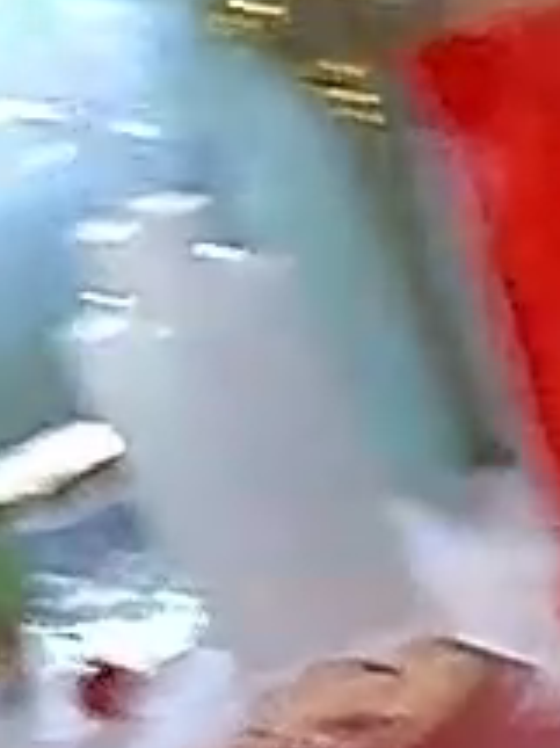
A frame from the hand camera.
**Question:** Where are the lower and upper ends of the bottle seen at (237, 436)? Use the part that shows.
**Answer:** (362, 662) and (110, 213)

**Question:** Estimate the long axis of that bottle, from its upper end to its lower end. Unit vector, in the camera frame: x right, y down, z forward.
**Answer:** [0.46, 0.88, 0.12]

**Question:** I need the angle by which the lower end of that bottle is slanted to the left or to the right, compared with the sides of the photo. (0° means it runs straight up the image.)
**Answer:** Right by 29 degrees.

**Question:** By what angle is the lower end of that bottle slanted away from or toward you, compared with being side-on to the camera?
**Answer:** Away by 8 degrees.

